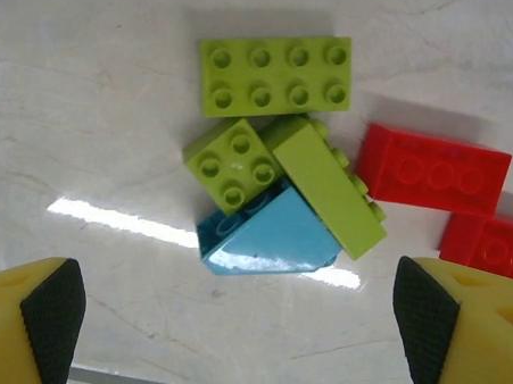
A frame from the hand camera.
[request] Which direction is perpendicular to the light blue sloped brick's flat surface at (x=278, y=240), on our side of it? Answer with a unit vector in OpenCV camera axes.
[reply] x=0.21, y=0.35, z=-0.91
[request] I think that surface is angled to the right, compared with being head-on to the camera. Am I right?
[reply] yes
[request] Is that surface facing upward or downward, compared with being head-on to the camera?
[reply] down
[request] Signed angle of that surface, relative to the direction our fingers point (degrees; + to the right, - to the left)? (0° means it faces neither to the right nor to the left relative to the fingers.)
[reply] 10
